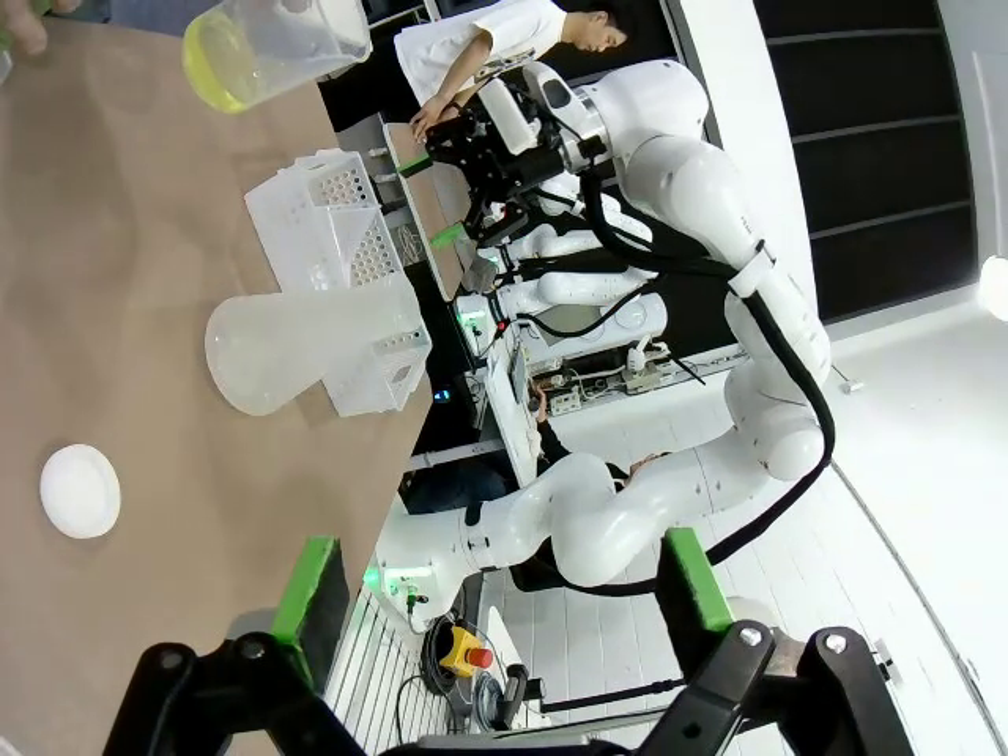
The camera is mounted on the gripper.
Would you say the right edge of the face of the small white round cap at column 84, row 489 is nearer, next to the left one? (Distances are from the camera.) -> no
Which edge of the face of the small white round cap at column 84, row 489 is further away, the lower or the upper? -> upper
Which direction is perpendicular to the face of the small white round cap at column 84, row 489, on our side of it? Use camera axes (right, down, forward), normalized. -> (0.95, -0.29, -0.15)
